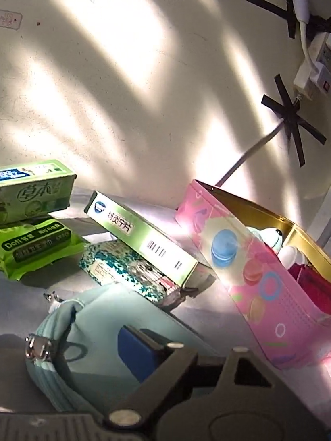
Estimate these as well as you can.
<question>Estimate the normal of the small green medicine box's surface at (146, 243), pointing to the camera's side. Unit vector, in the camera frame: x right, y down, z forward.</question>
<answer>[-0.31, -0.22, -0.92]</answer>
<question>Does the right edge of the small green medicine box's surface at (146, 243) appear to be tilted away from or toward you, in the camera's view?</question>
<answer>toward</answer>
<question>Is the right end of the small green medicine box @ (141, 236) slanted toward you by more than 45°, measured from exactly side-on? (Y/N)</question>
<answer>N</answer>
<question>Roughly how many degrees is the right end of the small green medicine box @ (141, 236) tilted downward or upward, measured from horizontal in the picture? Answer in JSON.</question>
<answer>{"direction": "down", "degrees": 38}</answer>
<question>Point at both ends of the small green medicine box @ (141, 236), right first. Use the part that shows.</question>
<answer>(191, 277) and (90, 198)</answer>
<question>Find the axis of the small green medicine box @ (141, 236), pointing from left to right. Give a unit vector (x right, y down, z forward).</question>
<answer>[0.76, 0.52, -0.38]</answer>
